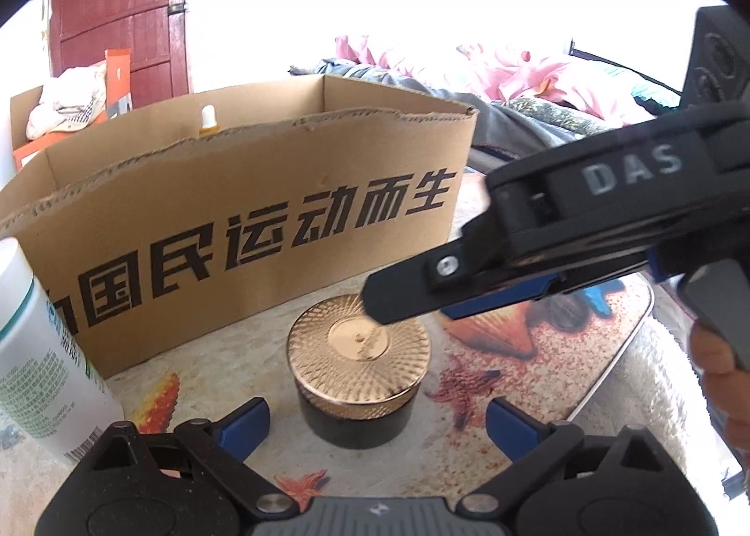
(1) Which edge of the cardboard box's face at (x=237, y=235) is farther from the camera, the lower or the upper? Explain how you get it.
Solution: Normal (right, down, forward): [0.56, 0.56, -0.62]
Result: The lower edge
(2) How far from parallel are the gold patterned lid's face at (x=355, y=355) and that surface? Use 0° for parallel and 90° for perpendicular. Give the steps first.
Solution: Normal (right, down, forward): [0.01, -0.74, -0.67]
Other normal: [0.56, 0.56, -0.62]
Result: 90°
